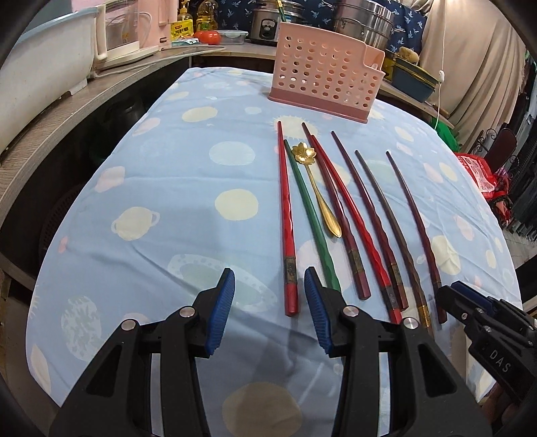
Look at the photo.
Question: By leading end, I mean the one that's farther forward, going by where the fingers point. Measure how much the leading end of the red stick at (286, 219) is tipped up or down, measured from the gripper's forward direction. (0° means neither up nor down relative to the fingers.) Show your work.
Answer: Ends: upper (279, 121); lower (291, 316)
Axis, lower to upper (right, down, forward): x=0.00, y=-0.80, z=0.60
Fingers: x=-0.01, y=-0.27, z=0.96
Result: 37° up

